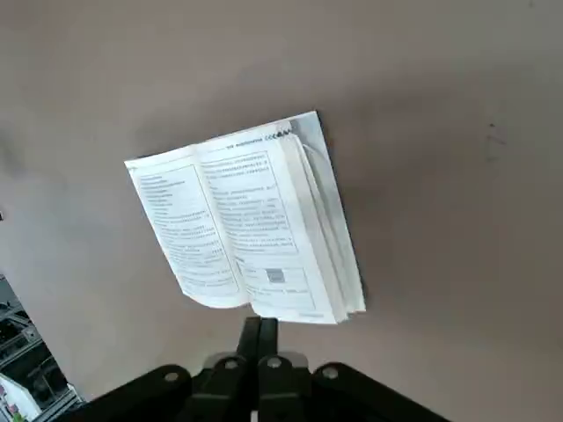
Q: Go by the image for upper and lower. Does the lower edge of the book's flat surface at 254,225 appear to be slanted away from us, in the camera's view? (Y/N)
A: Y
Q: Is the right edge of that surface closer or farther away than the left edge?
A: closer
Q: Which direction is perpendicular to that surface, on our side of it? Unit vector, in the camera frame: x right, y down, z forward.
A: x=-0.51, y=0.37, z=-0.78
